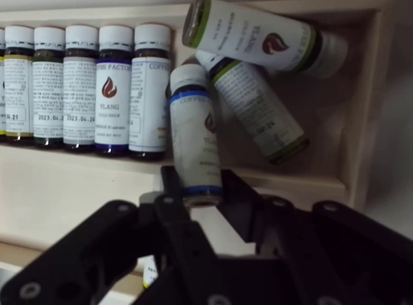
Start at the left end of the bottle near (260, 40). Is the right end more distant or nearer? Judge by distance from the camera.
More distant.
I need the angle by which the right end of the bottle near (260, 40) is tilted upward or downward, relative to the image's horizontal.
Down by 14°.
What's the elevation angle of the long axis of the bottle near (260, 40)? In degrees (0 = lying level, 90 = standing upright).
23°.
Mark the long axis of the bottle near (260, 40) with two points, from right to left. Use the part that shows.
(344, 60) and (184, 21)
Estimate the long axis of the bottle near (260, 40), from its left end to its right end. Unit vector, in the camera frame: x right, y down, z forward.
[0.93, 0.19, 0.30]
